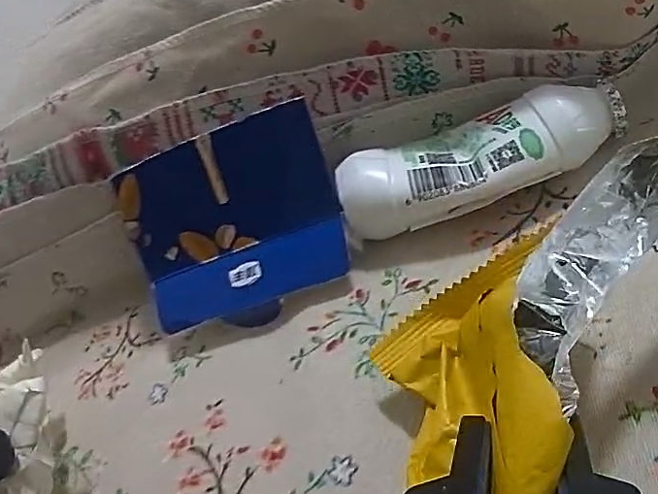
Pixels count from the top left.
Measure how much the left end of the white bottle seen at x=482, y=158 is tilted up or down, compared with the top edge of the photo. down by 21°
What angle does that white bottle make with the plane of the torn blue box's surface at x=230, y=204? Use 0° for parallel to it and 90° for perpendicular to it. 3°
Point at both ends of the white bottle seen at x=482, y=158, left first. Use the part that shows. x=344, y=216 and x=623, y=106
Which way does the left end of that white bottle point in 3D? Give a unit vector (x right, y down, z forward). x=-0.90, y=0.38, z=0.22
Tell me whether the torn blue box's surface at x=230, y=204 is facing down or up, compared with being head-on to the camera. down
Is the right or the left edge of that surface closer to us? right
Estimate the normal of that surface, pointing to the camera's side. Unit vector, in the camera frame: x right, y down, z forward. x=-0.18, y=0.25, z=-0.95
